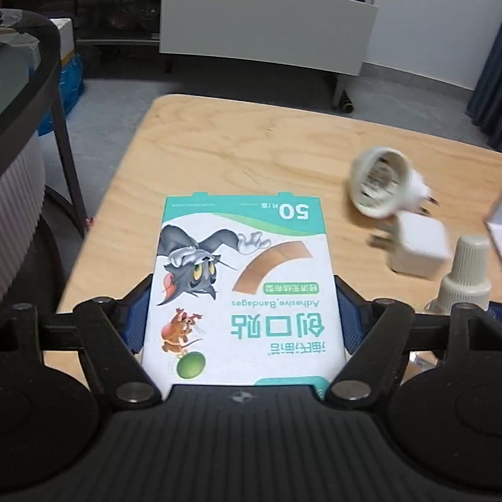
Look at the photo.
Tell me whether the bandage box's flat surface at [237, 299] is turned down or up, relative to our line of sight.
up
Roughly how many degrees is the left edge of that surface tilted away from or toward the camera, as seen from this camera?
0°
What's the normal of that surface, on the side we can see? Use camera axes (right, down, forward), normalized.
[0.02, -0.57, -0.82]
